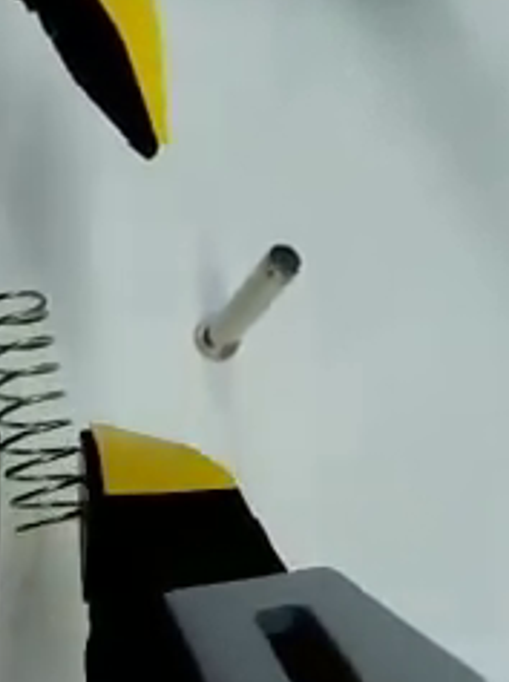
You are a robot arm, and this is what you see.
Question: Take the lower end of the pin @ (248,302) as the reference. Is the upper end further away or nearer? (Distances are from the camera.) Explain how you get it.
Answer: Ends: upper (294,248); lower (201,354)
Axis, lower to upper (right, down, forward): [0.41, -0.39, -0.82]
Result: nearer

